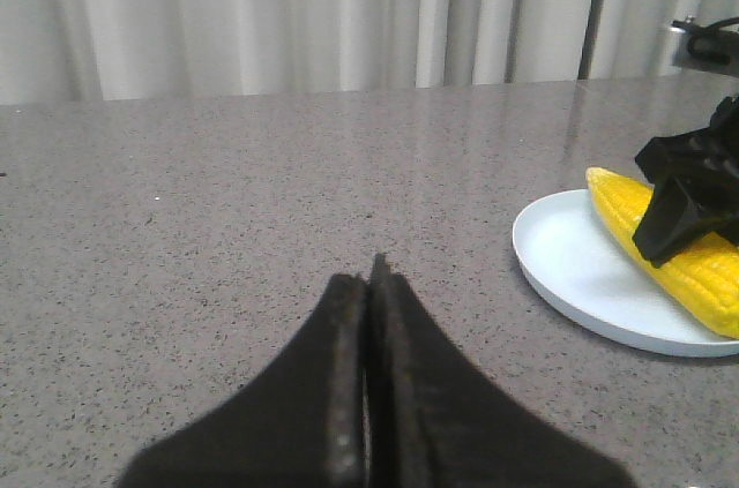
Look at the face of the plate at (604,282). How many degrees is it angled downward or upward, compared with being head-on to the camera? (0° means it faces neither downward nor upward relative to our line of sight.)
55° up
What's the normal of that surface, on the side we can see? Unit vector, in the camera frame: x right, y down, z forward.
(0.01, -0.83, -0.56)
